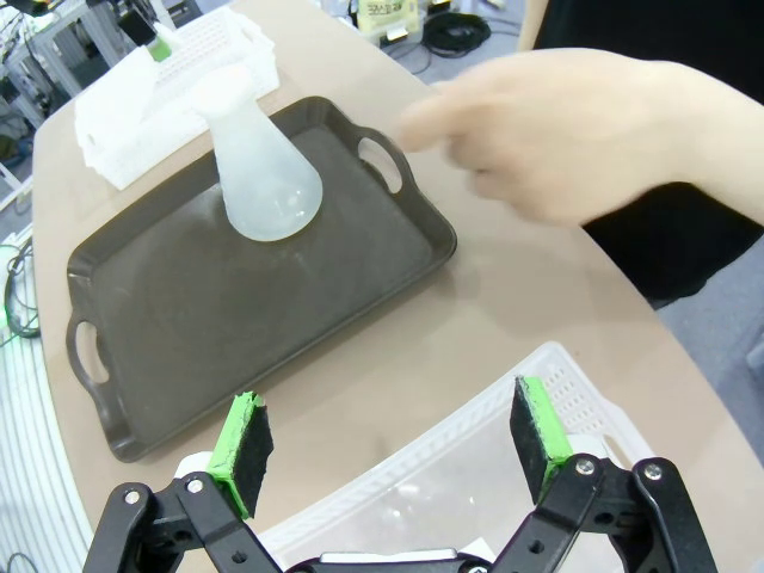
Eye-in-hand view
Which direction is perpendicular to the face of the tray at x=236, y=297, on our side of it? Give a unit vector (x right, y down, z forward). (-0.12, -0.42, -0.90)
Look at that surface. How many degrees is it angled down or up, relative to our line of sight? 26° up
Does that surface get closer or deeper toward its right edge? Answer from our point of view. closer
